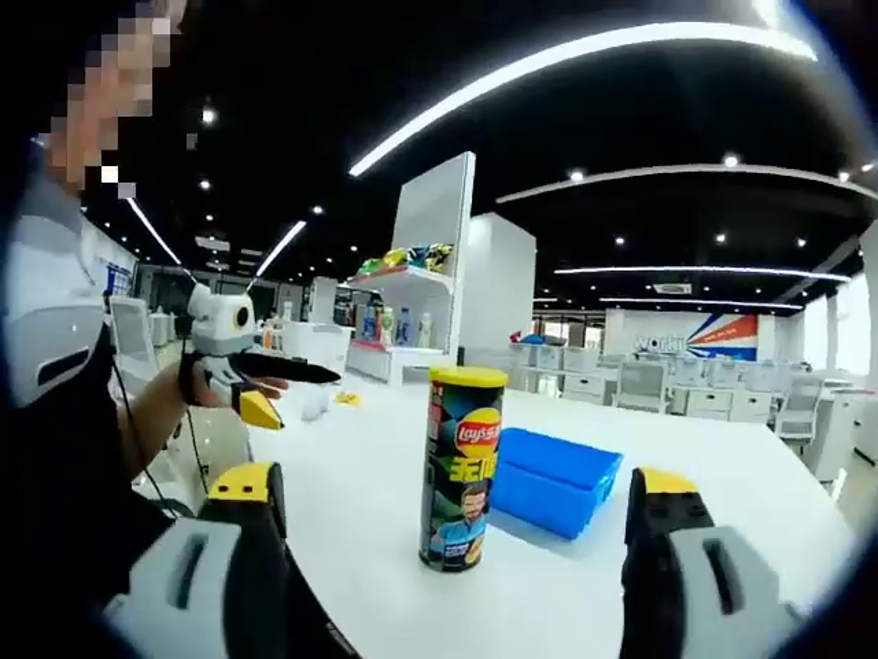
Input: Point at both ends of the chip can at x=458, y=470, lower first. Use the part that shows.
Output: x=447, y=571 and x=468, y=366
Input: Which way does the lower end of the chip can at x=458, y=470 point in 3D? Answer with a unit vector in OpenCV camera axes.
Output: x=-0.09, y=1.00, z=-0.04
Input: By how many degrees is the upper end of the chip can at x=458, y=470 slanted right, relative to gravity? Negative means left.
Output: 0
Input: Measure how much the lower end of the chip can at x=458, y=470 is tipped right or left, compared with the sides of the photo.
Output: Left by 6°.
